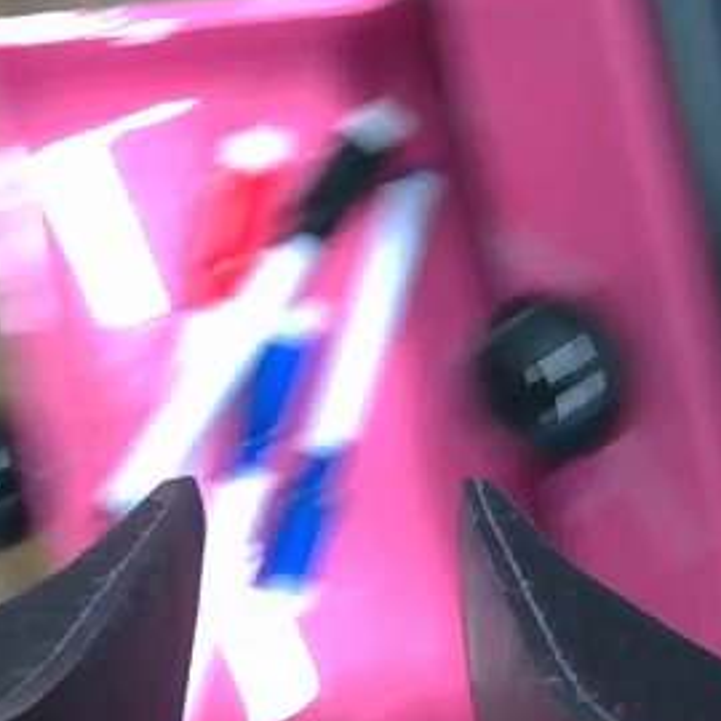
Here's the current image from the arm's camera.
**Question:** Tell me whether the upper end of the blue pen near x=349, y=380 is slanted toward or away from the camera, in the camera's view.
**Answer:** Away from the camera

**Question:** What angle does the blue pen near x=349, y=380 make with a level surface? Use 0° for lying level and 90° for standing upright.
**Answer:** 1 degree

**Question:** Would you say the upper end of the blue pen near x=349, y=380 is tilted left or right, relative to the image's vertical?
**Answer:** Right

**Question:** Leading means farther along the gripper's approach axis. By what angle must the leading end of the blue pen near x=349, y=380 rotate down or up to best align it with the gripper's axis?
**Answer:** Turn it down by 29 degrees

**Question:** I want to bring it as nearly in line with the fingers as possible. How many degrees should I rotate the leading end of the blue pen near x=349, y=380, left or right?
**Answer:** Turn it left by 21 degrees

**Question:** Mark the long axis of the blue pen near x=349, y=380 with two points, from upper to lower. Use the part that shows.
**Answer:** x=419, y=168 and x=278, y=593

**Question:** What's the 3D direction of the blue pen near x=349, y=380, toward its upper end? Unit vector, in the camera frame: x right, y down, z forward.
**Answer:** (0.31, -0.93, 0.18)

